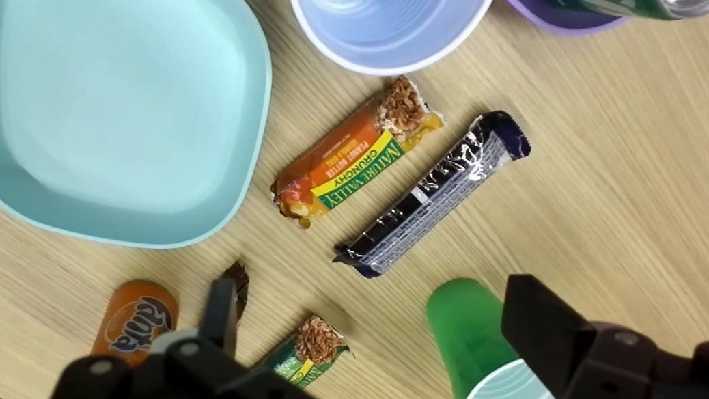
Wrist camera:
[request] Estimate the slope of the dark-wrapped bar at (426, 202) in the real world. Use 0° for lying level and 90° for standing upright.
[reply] 1 degree
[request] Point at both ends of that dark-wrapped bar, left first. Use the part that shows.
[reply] (347, 276) and (515, 120)
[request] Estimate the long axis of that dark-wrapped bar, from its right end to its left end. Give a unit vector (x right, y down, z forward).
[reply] (-0.70, 0.70, 0.13)
